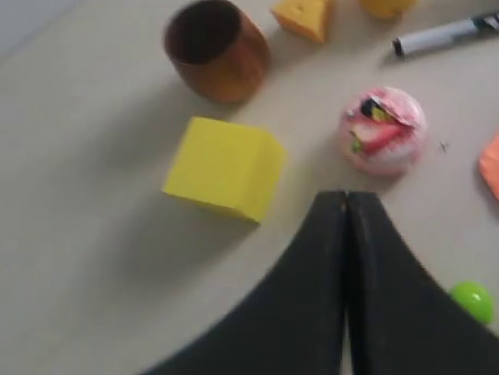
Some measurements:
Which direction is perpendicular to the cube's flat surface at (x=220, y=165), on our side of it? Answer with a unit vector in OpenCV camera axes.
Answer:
(-0.38, -0.28, -0.88)
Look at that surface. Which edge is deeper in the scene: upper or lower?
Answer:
Upper.
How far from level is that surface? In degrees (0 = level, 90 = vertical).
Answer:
2°.
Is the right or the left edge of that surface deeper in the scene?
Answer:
Left.
